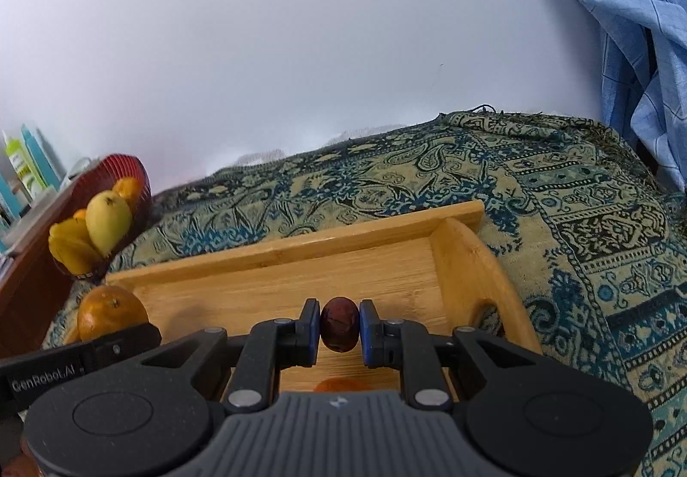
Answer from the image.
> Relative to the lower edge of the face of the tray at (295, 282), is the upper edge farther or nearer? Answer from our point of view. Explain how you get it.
Normal (right, down, forward): (-0.28, -0.69, -0.67)
Result: Farther
